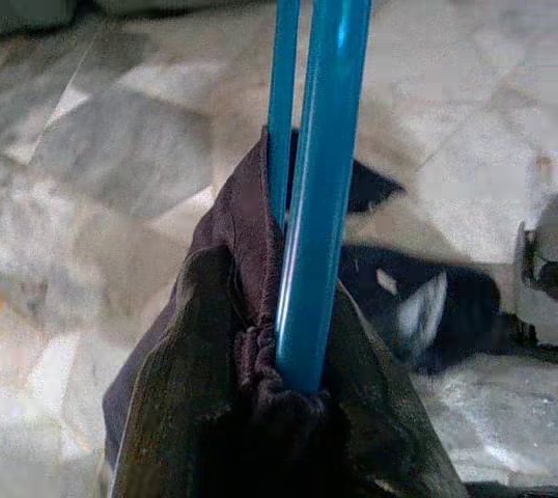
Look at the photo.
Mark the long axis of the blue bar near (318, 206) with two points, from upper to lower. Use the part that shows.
(344, 0) and (294, 391)
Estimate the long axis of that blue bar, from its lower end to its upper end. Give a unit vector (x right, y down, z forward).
[0.13, -0.99, 0.00]
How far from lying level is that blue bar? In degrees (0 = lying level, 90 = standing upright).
20°
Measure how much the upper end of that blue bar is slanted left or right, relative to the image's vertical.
7° right
